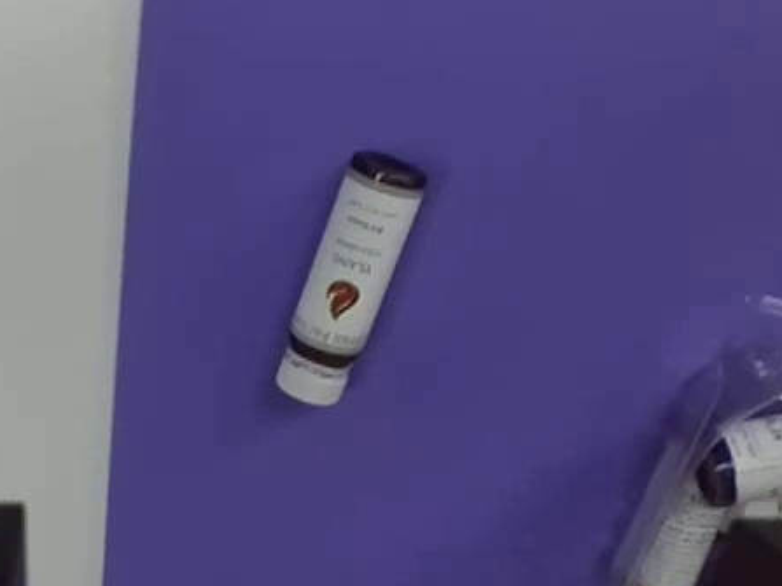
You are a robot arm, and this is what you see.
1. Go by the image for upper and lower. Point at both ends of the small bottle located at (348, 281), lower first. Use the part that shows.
(305, 403) and (392, 156)
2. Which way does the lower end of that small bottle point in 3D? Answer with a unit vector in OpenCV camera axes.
[-0.32, 0.89, 0.33]
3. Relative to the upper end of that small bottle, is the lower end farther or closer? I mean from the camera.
farther
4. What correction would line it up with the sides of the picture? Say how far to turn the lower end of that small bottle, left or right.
turn it right by 20°
